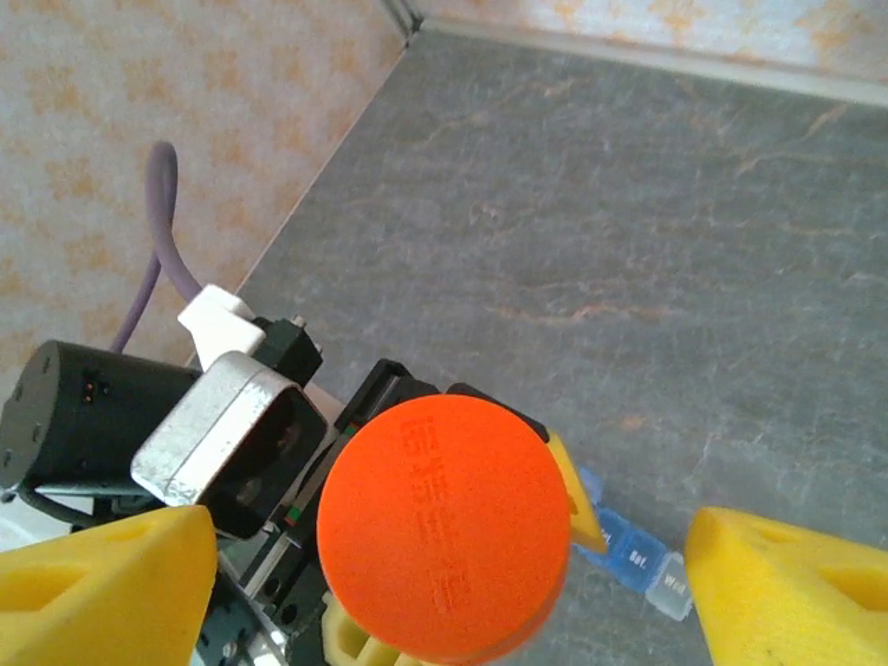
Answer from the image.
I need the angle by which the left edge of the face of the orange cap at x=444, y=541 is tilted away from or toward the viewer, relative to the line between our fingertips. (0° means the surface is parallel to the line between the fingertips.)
4° away from the viewer
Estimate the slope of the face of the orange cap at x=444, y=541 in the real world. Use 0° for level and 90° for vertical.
22°
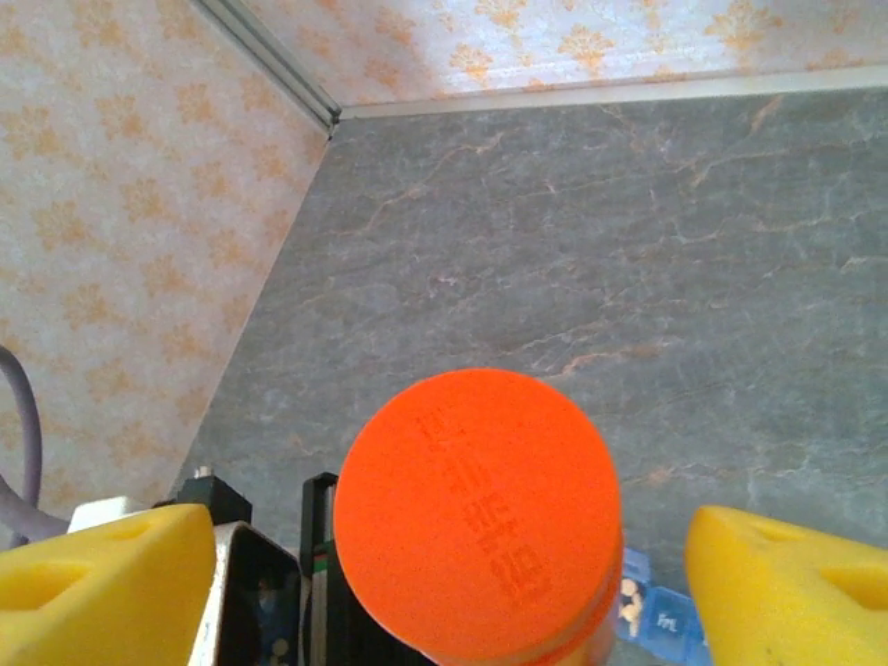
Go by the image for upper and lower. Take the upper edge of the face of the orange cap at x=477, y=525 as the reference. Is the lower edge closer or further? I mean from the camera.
closer
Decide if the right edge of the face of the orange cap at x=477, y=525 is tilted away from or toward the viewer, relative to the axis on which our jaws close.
toward the viewer
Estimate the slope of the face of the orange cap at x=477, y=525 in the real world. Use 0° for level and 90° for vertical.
23°
